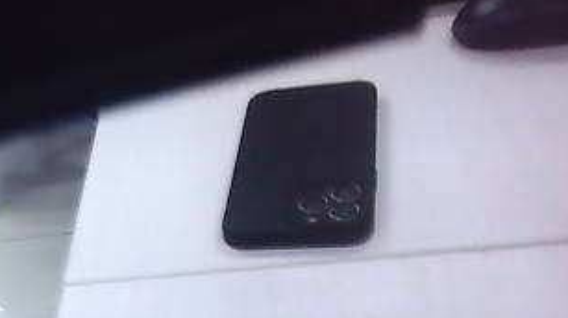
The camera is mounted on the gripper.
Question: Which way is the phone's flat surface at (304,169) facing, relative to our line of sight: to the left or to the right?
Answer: To the left

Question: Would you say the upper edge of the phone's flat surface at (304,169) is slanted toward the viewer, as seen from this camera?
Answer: No

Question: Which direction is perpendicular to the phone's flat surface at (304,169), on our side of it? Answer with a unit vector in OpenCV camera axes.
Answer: [-0.10, -0.83, -0.55]

